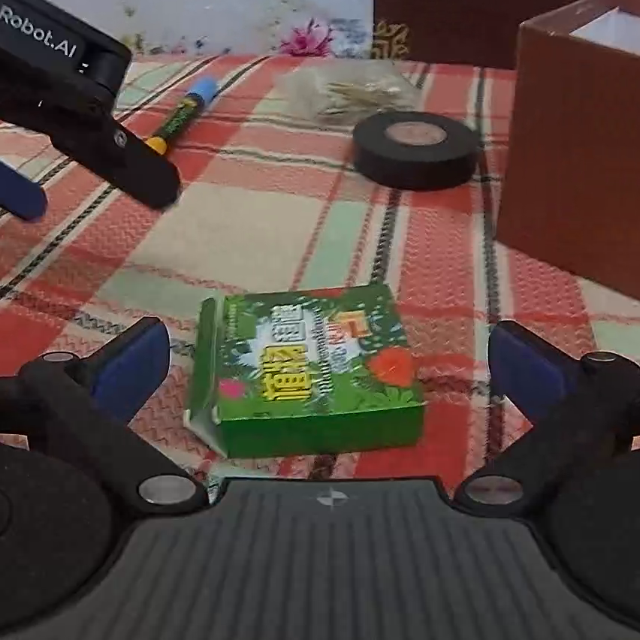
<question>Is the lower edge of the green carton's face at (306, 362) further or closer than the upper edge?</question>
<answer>Closer.</answer>
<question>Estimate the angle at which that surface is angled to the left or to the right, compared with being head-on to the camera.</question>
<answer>Left by 2 deg.</answer>
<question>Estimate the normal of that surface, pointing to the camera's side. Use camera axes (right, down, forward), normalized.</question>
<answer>x=-0.01, y=-0.75, z=-0.66</answer>
